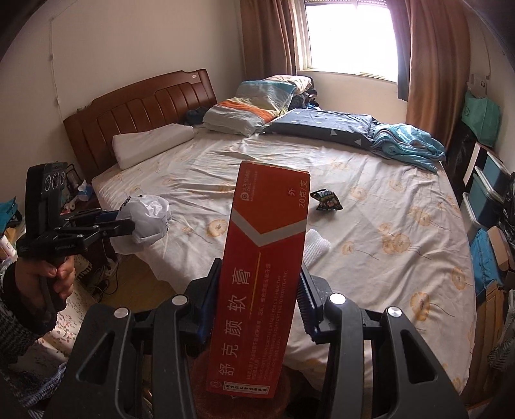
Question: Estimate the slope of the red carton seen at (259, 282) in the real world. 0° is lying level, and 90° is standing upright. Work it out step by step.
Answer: Ends: upper (275, 164); lower (240, 397)
Axis, lower to upper (right, down, forward): [0.14, -0.96, 0.22]
Up: [-0.12, -0.78, -0.62]
Result: 36°

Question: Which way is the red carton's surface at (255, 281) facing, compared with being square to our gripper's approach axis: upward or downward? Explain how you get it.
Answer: Normal (right, down, forward): [0.04, -0.22, -0.97]
Fingers: [-0.02, -0.23, 0.97]
Result: Up

